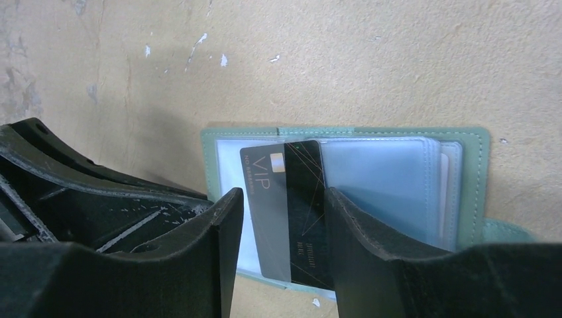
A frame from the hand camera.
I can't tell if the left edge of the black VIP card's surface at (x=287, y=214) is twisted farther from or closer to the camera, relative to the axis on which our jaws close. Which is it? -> farther from the camera
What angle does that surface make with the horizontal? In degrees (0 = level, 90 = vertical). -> 4°
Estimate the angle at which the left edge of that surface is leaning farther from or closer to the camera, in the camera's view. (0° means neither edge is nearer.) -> farther from the camera by 33°
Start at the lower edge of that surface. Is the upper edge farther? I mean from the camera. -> no
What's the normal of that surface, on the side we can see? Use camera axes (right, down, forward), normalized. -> (-0.54, 0.15, -0.83)
